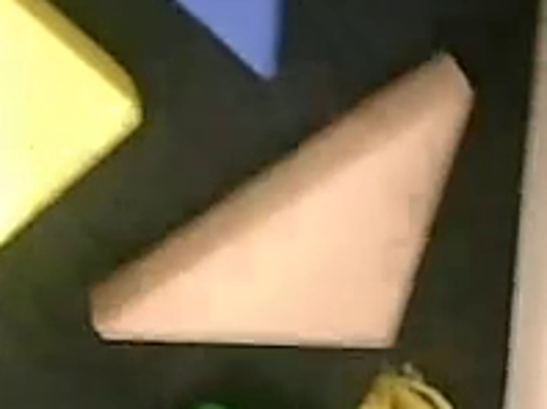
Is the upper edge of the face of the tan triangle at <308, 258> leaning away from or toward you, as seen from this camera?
toward
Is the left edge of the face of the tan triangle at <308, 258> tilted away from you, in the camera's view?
no
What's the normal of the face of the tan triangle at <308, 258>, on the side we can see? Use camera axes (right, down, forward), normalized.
[0.20, 0.60, -0.77]
